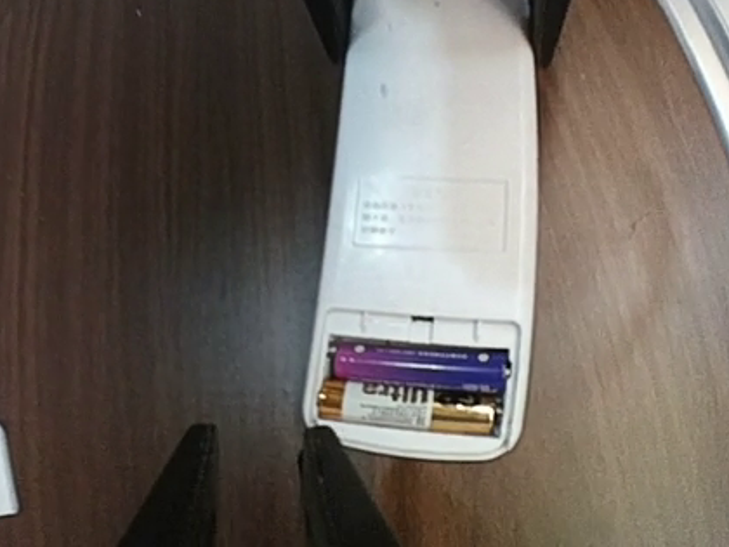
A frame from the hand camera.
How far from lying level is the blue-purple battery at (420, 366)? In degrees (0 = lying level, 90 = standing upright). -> 3°
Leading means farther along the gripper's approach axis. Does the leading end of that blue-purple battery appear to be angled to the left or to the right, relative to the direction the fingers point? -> to the left
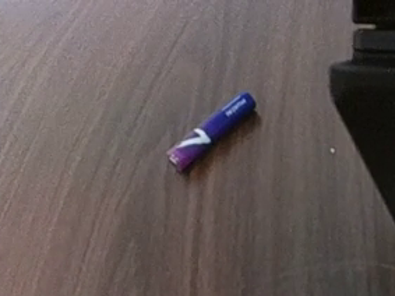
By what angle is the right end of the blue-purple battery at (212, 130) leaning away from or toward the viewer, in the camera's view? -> away from the viewer by 19°
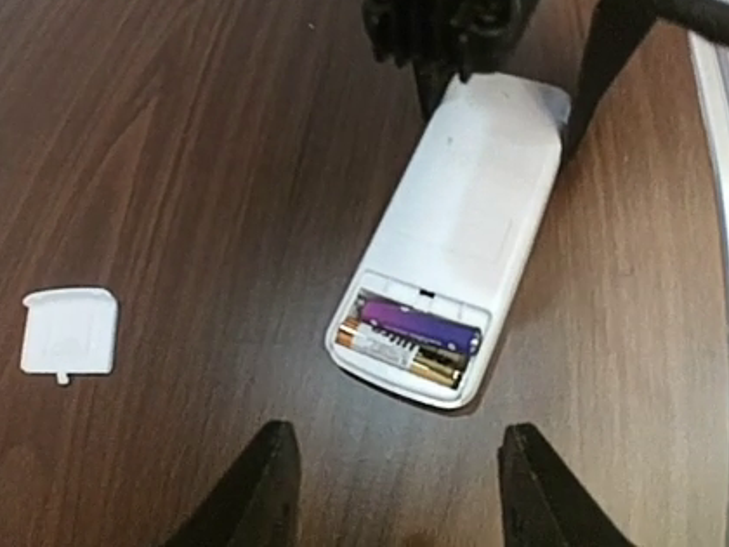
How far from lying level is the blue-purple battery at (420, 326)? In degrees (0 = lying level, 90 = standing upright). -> 0°
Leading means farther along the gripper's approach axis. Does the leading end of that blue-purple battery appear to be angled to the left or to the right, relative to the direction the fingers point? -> to the left
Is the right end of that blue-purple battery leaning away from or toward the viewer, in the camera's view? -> toward the viewer
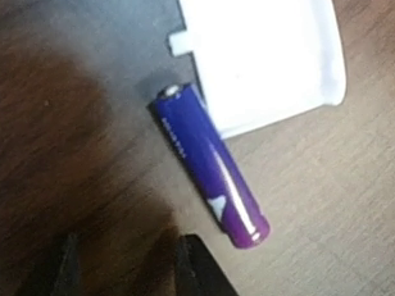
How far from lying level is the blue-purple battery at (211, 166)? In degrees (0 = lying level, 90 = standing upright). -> 2°
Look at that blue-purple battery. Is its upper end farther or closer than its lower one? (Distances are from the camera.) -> closer
